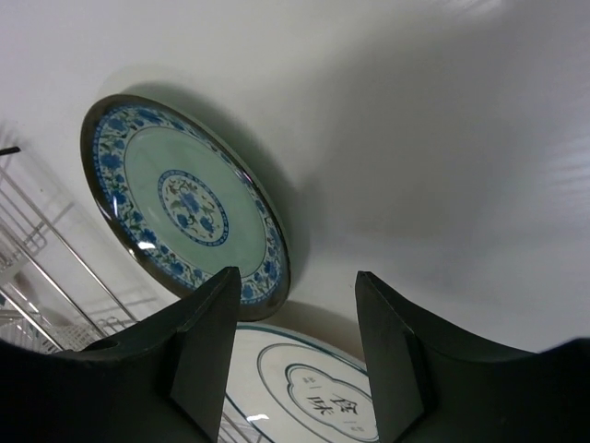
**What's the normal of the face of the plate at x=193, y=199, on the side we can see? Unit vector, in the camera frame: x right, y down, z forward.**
(-0.48, 0.55, -0.69)

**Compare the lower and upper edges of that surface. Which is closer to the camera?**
The upper edge.

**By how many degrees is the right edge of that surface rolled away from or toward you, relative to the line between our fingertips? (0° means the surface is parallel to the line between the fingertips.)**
28 deg toward me.

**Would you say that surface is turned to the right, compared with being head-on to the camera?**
No.

